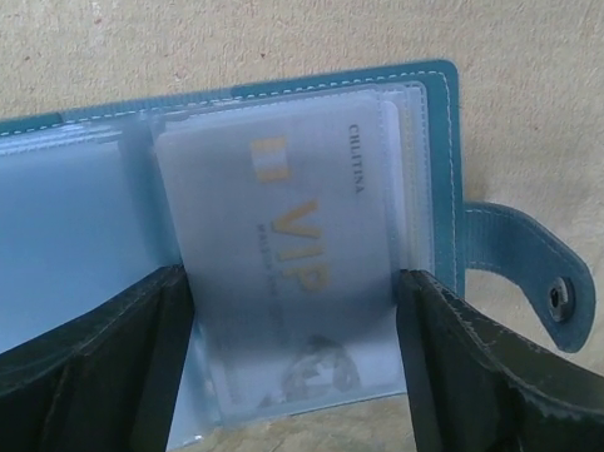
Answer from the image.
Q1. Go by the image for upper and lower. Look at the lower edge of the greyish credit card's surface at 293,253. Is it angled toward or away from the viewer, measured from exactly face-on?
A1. Away

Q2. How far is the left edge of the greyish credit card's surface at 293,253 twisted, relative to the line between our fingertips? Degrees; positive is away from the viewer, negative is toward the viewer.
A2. -7

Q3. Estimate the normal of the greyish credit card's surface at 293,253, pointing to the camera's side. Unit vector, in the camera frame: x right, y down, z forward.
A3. x=0.10, y=0.40, z=-0.91

